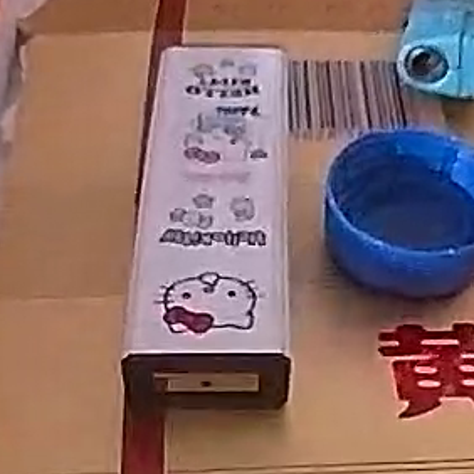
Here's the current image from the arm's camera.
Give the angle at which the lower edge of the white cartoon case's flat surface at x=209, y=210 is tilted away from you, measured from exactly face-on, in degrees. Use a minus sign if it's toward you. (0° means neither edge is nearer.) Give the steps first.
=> Normal (right, down, forward): x=0.01, y=-0.70, z=-0.72
Result: -46
